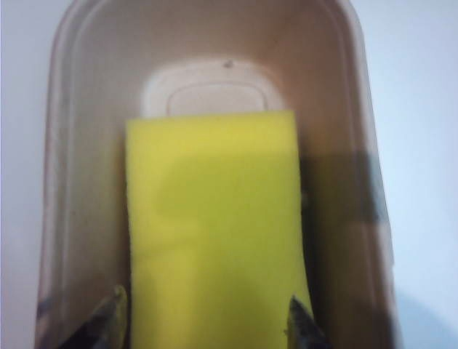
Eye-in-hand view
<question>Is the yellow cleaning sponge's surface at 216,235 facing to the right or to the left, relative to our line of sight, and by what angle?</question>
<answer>left by 5 deg</answer>
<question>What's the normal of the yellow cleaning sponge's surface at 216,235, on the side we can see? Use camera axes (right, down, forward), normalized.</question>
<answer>x=-0.04, y=-0.21, z=-0.98</answer>
